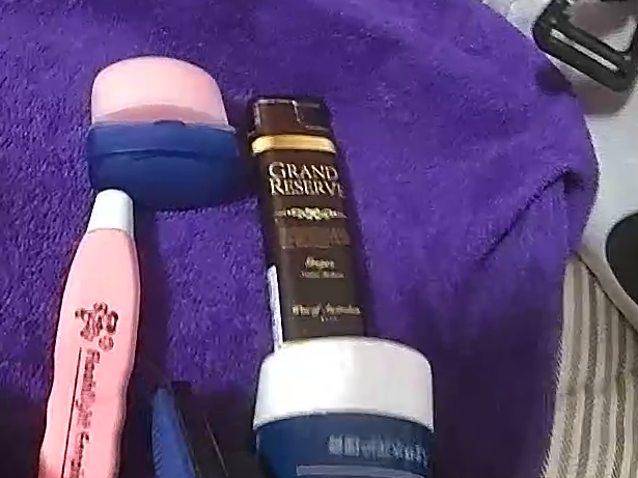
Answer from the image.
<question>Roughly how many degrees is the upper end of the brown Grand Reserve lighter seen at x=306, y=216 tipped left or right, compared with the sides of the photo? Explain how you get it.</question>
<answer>Ends: upper x=284, y=92; lower x=322, y=340
Result: 9 deg left</answer>
